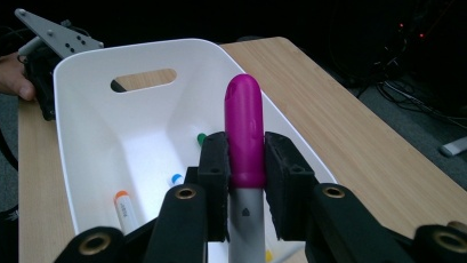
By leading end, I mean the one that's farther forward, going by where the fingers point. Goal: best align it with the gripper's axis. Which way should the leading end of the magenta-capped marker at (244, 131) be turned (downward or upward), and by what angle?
turn it 53° down
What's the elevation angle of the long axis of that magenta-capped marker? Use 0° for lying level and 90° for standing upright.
21°
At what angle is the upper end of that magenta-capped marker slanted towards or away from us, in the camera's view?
21° away
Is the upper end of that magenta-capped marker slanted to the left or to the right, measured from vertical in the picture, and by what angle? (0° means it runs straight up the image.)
5° left
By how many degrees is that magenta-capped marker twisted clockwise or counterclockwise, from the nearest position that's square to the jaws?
4° CCW
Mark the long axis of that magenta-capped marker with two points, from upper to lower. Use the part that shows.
(240, 74) and (249, 187)
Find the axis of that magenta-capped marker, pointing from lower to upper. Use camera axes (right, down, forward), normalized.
x=-0.06, y=-0.94, z=0.34
